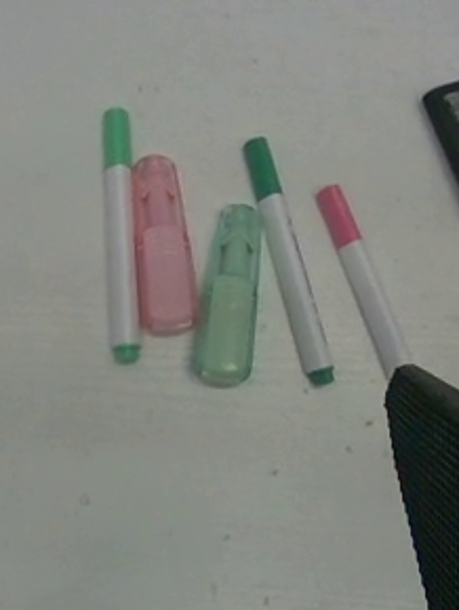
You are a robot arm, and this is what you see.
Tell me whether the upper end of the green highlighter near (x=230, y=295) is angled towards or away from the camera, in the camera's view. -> away
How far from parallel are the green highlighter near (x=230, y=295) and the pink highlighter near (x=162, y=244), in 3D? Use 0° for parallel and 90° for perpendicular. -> 12°
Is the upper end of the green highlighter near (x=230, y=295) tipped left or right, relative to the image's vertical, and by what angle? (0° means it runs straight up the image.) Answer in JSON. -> {"direction": "right", "degrees": 6}
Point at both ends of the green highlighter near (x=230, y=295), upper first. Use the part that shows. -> (x=239, y=204) and (x=221, y=386)
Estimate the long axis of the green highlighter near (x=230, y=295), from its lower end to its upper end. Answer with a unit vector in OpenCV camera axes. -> x=0.09, y=-0.95, z=0.29
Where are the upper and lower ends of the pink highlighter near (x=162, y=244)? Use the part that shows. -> (x=153, y=154) and (x=170, y=334)
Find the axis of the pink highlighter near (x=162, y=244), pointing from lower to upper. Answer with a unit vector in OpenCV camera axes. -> x=-0.11, y=-0.96, z=0.25
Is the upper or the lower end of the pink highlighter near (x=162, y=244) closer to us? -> lower
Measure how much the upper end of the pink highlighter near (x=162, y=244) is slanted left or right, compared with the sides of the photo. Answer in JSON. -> {"direction": "left", "degrees": 5}
